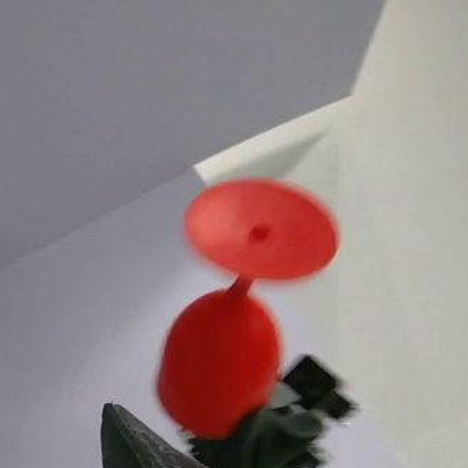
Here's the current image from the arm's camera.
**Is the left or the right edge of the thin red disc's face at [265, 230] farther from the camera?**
The right edge.

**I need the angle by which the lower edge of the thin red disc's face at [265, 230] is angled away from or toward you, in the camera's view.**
40 degrees toward me.

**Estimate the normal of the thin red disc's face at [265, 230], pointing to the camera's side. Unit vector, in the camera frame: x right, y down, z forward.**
x=0.18, y=-0.63, z=-0.76

